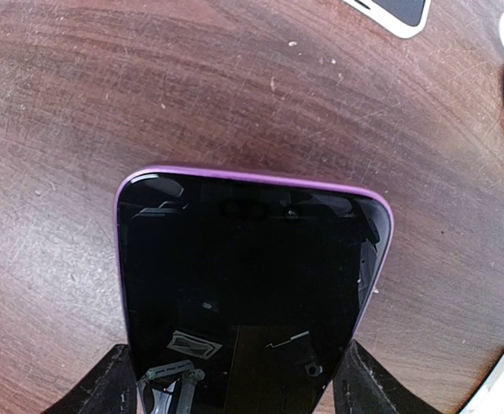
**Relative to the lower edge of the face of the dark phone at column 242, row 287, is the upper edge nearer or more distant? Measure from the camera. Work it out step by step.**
Normal (right, down, forward): [0.07, 0.18, -0.98]
Result: Nearer

